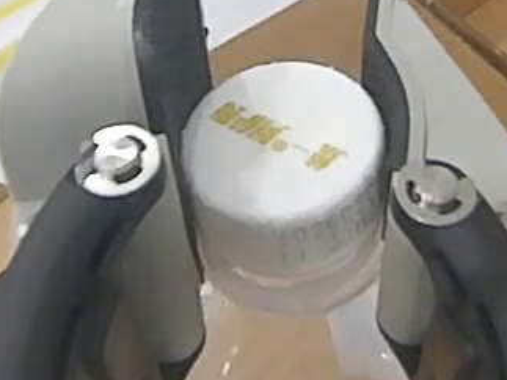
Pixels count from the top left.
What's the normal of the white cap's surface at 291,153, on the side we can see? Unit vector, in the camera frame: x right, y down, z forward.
[-0.18, -0.59, -0.78]
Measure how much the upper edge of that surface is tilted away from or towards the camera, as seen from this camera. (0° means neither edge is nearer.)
Away by 40 degrees
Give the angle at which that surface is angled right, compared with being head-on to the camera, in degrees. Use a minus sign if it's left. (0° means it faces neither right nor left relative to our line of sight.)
-11
